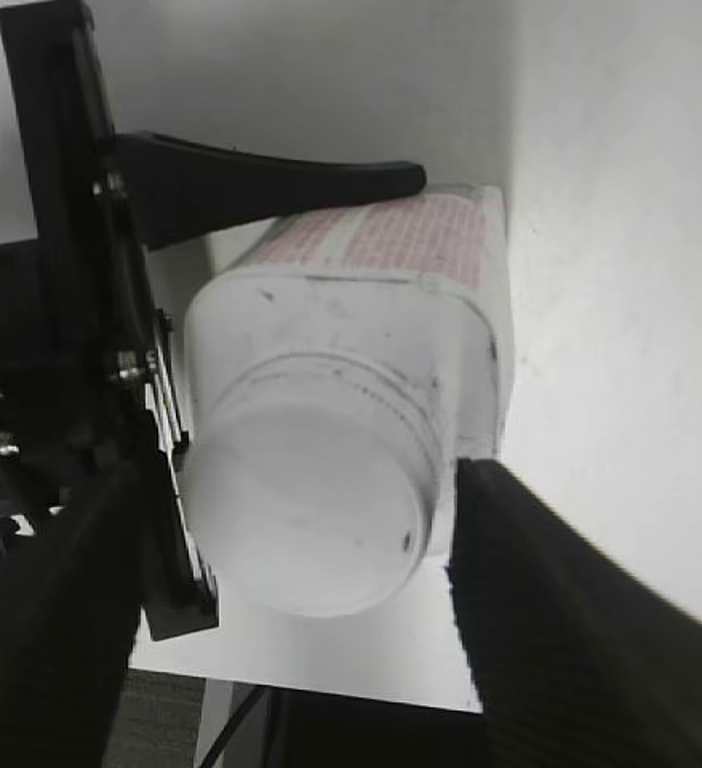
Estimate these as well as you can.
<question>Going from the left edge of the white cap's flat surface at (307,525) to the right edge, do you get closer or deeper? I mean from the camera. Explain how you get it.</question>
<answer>Normal (right, down, forward): [-0.18, 0.40, -0.90]
Result: closer</answer>
